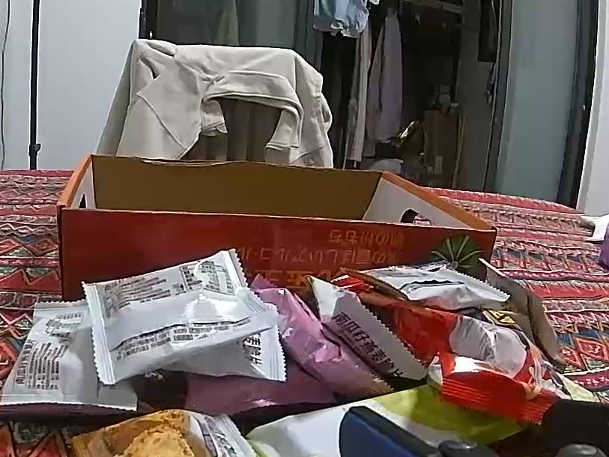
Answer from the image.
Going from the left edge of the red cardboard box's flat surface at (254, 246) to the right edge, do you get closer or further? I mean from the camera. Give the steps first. Normal (right, down, forward): x=0.27, y=0.33, z=-0.90
Result: Further.
